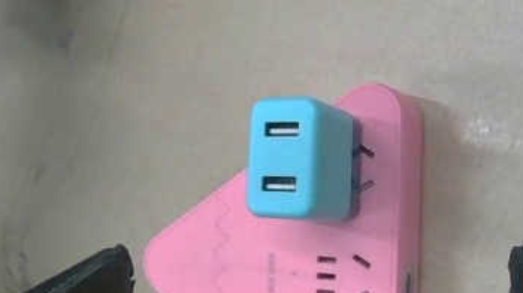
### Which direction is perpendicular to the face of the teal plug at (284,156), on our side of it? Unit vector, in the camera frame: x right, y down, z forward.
x=-0.47, y=-0.13, z=-0.87

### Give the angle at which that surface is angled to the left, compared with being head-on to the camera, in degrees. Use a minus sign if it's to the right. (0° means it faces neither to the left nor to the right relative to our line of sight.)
26

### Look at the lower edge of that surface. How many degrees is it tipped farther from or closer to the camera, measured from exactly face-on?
7° closer

